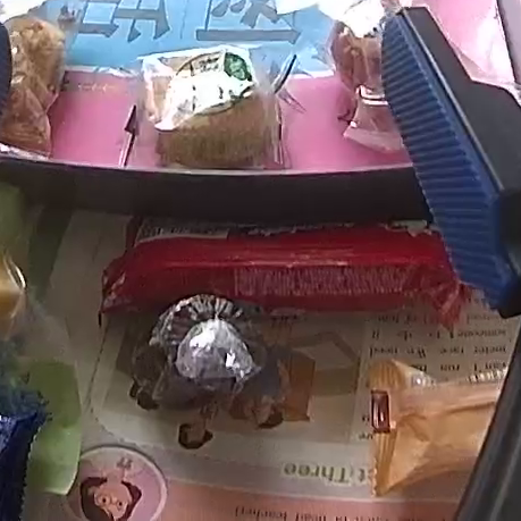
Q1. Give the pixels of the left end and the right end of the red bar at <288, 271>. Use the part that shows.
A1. <105, 257> and <471, 265>

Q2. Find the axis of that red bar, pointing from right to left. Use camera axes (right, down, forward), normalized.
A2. [-0.99, -0.05, 0.10]

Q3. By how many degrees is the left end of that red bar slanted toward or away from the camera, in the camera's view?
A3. Away from the camera by 4°.

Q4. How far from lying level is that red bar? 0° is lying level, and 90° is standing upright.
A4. 1°.

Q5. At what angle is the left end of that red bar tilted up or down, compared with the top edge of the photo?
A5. Up by 1°.

